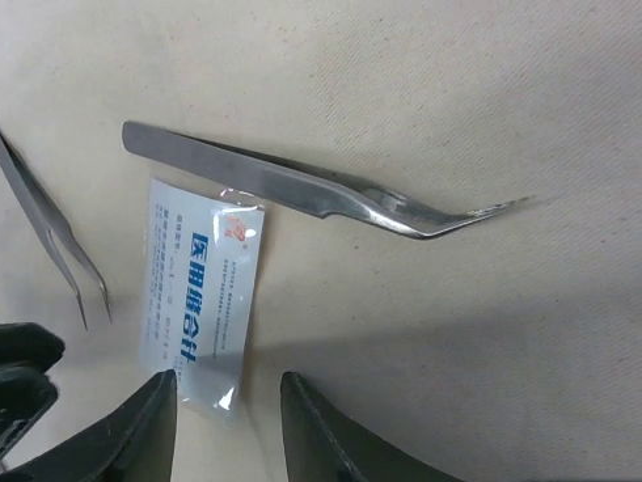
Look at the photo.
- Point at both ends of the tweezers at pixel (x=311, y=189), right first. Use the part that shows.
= (x=509, y=246) and (x=121, y=135)
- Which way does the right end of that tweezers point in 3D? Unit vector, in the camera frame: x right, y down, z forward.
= [0.85, 0.30, -0.43]
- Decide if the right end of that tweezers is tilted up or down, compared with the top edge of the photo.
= Down.
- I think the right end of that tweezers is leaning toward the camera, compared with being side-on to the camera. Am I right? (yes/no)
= Yes.
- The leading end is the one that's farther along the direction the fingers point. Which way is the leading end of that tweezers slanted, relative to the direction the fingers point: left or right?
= Left.
